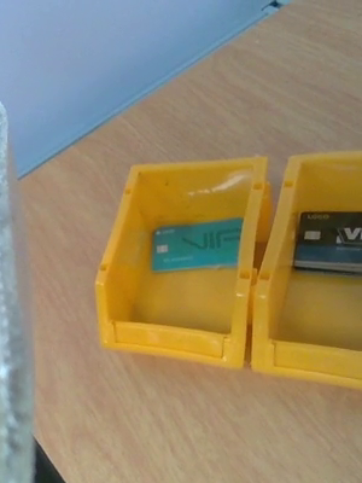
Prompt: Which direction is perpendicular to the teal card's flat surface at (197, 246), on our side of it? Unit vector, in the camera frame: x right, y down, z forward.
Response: [-0.18, -0.57, -0.80]

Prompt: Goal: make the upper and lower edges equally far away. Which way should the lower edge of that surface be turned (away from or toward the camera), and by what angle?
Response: Turn it away from the camera by 35°.

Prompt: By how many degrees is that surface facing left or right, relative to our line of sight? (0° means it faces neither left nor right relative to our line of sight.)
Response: Left by 11°.

